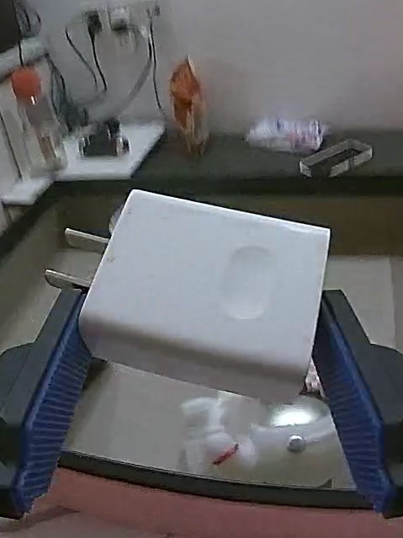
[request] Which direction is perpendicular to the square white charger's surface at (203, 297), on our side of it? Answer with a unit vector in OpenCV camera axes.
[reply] (0.04, -0.43, -0.90)
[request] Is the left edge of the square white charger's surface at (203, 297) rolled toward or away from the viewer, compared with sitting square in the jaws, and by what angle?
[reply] toward the viewer by 1°
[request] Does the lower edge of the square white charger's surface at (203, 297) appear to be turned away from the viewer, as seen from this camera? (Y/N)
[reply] N
